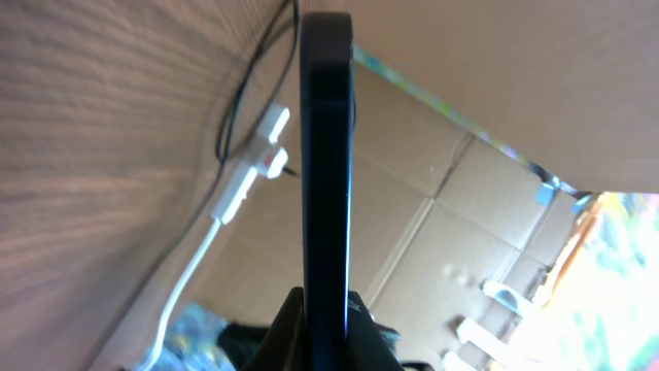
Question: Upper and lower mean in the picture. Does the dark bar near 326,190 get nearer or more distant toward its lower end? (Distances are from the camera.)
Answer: More distant

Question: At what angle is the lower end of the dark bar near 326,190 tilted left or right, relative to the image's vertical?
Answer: 0°

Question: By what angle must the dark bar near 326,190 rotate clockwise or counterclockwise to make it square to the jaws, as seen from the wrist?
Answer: 0°

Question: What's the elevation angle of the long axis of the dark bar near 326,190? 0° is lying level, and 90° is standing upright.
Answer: 29°

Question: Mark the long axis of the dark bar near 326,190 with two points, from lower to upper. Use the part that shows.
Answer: 326,370 and 326,13

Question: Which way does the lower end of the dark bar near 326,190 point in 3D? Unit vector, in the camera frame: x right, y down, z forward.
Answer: x=0.00, y=0.95, z=0.31

